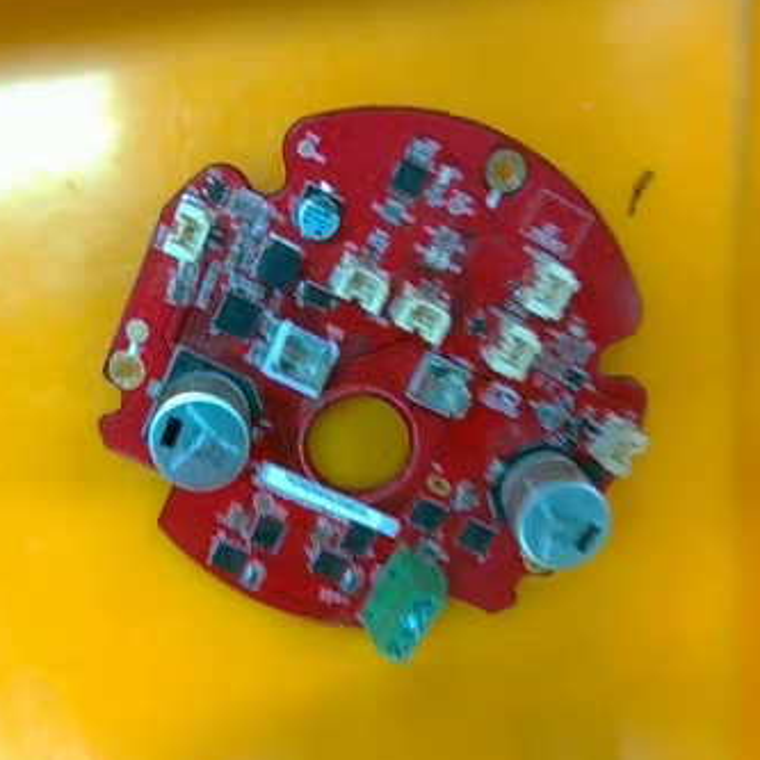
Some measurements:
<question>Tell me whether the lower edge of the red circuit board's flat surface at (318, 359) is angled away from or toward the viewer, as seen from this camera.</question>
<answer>away</answer>
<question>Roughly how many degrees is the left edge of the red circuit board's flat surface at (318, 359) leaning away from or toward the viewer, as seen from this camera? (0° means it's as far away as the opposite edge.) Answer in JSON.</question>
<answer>{"direction": "toward", "degrees": 2}</answer>
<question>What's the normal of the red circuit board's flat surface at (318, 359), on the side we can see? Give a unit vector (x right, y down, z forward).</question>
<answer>x=0.09, y=0.29, z=-0.95</answer>
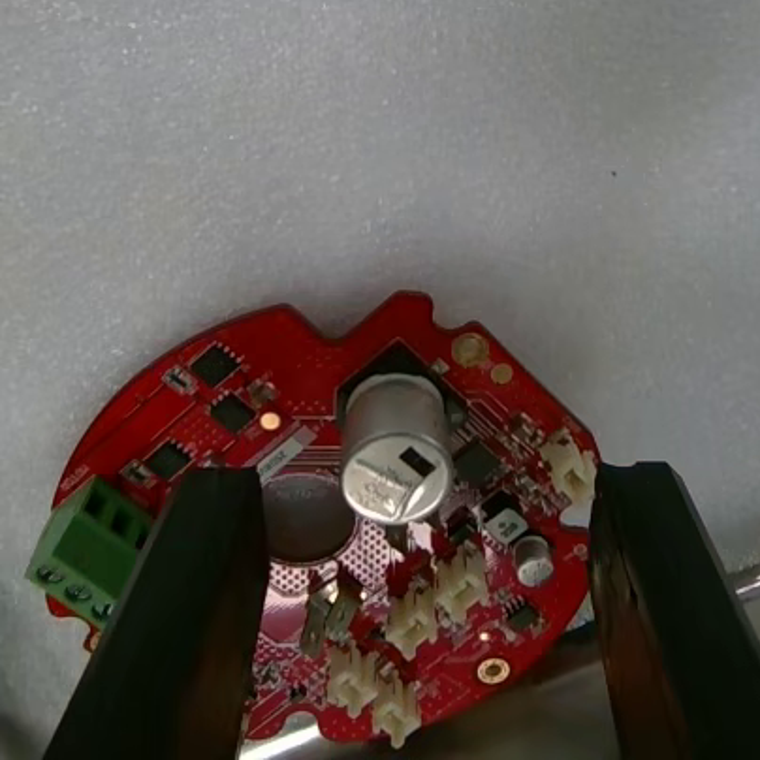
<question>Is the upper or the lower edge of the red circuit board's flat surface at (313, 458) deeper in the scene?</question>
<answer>the lower edge</answer>
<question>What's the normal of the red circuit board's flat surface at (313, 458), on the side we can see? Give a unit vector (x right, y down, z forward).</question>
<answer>x=0.02, y=0.54, z=-0.84</answer>
